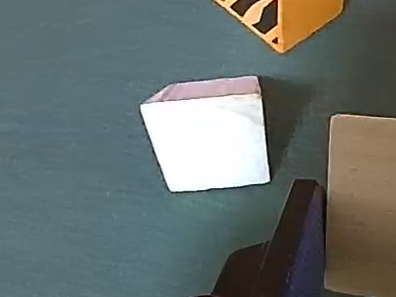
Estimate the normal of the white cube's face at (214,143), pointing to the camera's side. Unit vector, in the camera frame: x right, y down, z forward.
(0.01, 0.79, -0.61)
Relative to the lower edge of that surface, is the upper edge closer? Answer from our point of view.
yep
